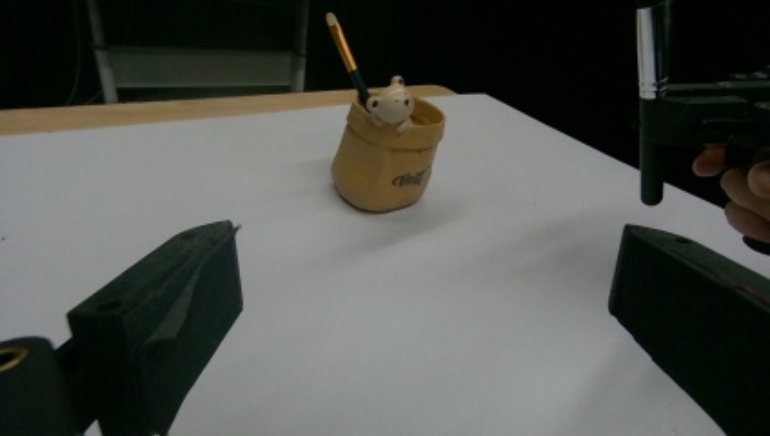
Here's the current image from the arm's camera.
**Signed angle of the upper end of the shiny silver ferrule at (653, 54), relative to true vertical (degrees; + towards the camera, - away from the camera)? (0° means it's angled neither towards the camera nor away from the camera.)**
20

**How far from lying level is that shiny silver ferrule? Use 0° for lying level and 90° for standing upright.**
56 degrees

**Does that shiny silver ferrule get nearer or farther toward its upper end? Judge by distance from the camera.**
nearer

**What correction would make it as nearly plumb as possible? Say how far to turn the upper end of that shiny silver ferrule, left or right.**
turn it right by 29 degrees

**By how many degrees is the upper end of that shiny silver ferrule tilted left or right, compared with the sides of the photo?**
left by 1 degree

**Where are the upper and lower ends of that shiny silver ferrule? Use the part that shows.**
(652, 6) and (654, 99)

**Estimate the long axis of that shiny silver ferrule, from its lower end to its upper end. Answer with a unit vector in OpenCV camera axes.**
[-0.38, -0.76, -0.53]

